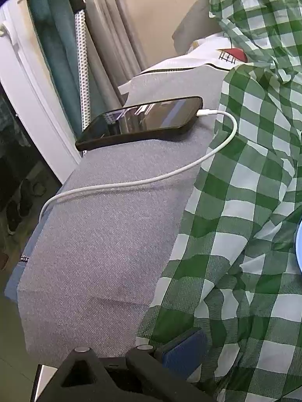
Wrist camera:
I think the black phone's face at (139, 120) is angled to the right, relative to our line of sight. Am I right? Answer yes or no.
no
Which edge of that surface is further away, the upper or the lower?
the upper edge
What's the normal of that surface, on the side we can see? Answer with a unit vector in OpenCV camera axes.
x=-0.35, y=-0.68, z=-0.64
